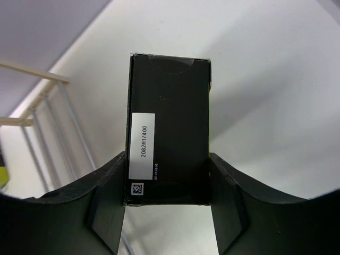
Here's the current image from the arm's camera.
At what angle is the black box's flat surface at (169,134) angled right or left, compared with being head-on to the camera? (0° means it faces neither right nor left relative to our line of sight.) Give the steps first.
Normal (right, down, forward): [0.11, -0.15, -0.98]
Result: 6 degrees right.
